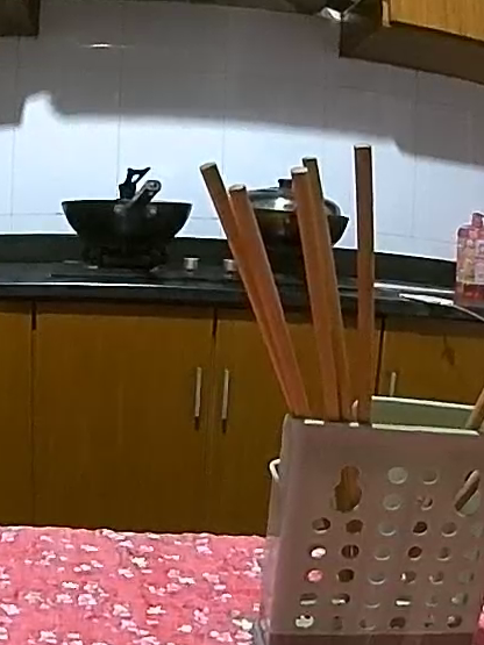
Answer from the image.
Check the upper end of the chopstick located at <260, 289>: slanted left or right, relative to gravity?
Left

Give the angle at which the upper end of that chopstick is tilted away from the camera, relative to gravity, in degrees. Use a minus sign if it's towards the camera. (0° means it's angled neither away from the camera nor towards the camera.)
-27

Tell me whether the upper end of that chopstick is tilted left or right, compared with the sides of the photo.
Left

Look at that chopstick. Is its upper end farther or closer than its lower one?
Closer

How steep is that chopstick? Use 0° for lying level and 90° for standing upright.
57°

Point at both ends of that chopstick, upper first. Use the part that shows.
<217, 160> and <300, 418>

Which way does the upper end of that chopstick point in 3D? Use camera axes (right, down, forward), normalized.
x=-0.28, y=-0.82, z=-0.50

